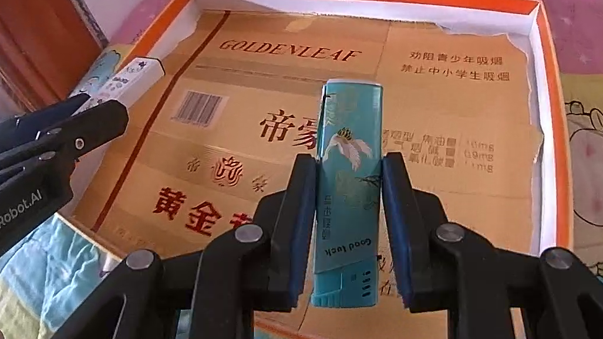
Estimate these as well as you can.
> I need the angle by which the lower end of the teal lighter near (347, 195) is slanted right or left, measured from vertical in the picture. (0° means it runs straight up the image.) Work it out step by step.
Ends: lower (344, 308); upper (350, 80)
Result: 1° left.
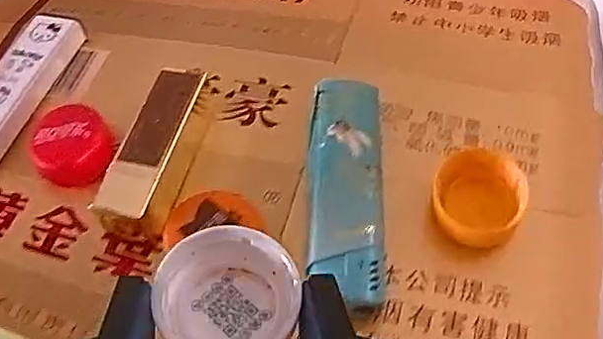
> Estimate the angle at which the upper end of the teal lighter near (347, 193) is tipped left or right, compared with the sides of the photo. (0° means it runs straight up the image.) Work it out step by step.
Ends: upper (342, 78); lower (349, 309)
Result: 2° left.
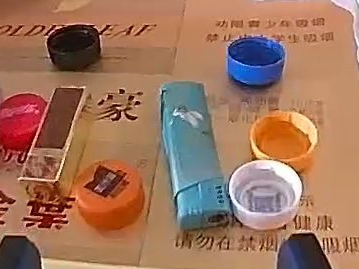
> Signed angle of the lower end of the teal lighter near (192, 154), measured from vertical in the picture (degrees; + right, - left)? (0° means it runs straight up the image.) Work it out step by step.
Ends: lower (204, 228); upper (180, 80)
Result: 9
